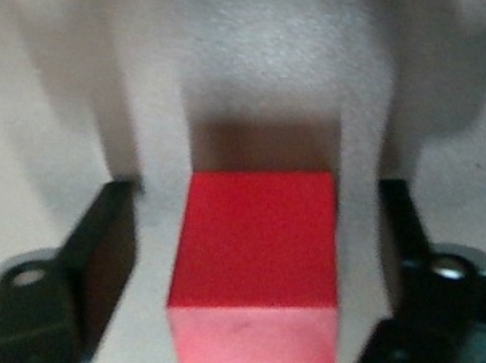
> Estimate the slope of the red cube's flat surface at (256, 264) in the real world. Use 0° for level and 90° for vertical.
83°
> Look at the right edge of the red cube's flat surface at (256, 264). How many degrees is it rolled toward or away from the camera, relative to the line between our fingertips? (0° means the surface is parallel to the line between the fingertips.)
2° away
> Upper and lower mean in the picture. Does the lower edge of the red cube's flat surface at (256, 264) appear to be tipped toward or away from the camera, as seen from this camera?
toward
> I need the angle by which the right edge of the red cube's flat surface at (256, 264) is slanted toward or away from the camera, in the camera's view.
1° toward
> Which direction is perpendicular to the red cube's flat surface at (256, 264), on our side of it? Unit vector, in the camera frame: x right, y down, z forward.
(-0.03, -0.73, -0.68)
